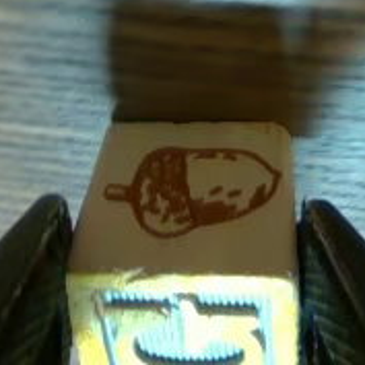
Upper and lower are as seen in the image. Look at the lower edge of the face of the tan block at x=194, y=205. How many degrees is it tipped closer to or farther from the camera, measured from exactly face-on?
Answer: 48° closer.
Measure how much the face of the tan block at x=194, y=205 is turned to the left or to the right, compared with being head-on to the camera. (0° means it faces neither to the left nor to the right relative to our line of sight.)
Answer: 4° left.
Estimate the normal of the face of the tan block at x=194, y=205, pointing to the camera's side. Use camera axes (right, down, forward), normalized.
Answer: [-0.06, -0.76, -0.65]
